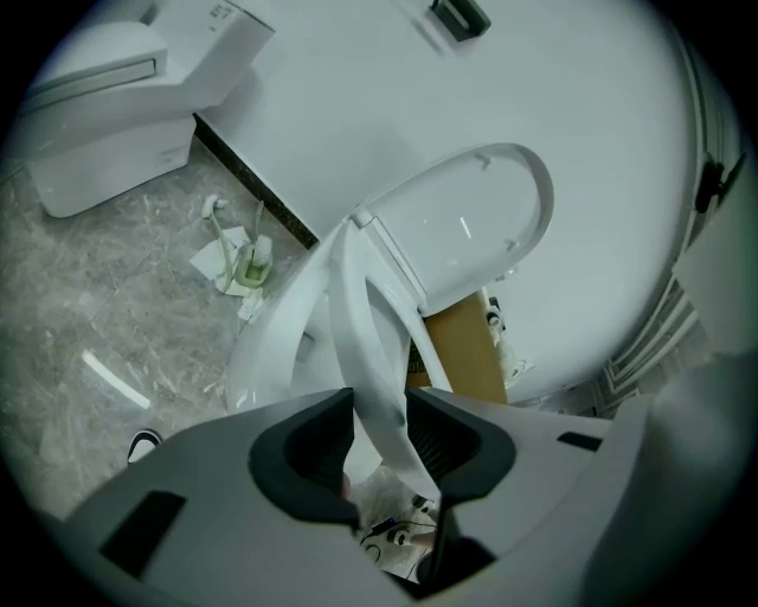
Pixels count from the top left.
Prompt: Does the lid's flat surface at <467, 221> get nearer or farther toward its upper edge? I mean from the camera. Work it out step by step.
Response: Normal (right, down, forward): (-0.01, 0.60, -0.80)
Result: nearer

